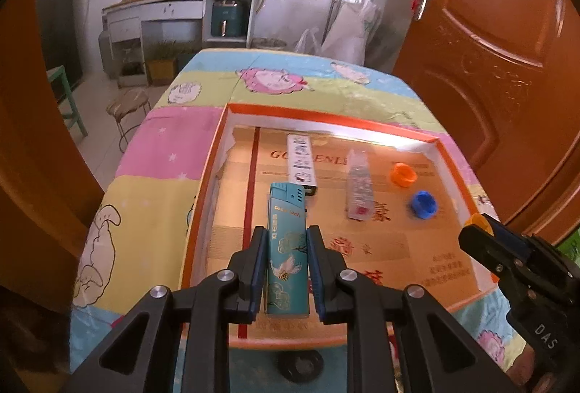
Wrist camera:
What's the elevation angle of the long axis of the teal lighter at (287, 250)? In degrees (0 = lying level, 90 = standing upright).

4 degrees.

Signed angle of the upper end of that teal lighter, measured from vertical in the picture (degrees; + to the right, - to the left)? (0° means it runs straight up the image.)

-1

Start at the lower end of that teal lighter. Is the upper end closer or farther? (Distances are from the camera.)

Farther.

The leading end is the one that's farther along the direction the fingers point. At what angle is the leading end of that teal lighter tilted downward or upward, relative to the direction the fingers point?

38 degrees up.

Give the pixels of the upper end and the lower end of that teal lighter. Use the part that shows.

(286, 182) and (288, 317)

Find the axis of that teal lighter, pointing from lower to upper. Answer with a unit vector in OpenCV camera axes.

[-0.02, -0.85, 0.52]

